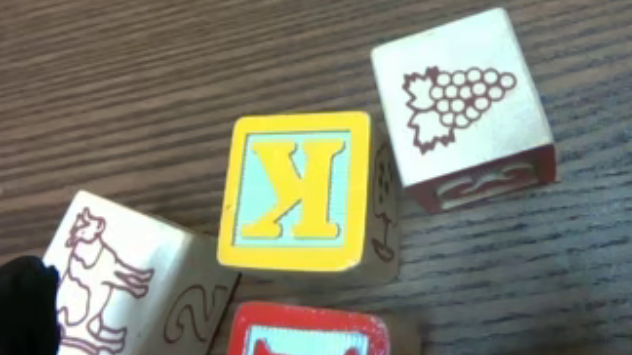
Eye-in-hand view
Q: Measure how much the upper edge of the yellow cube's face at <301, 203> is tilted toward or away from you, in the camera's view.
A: 13° away
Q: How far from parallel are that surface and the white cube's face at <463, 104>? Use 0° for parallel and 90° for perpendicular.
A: 1°
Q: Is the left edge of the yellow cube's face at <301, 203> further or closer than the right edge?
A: further
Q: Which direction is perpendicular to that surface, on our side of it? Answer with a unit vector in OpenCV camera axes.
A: [-0.33, -0.24, -0.91]
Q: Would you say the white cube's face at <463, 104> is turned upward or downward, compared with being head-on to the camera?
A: up
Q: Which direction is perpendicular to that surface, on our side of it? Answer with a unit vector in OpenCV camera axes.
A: [-0.32, -0.24, -0.92]
